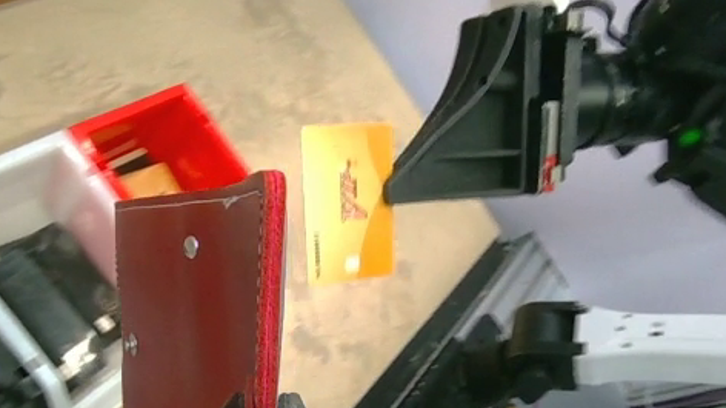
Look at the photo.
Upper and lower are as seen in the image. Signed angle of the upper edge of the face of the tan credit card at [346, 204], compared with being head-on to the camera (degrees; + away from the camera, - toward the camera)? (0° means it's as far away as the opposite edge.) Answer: -3
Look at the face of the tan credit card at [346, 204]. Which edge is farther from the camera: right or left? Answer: right
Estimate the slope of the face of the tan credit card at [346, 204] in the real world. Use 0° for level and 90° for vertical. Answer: 35°
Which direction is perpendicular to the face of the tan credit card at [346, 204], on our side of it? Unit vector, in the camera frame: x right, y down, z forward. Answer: x=0.42, y=0.05, z=-0.91
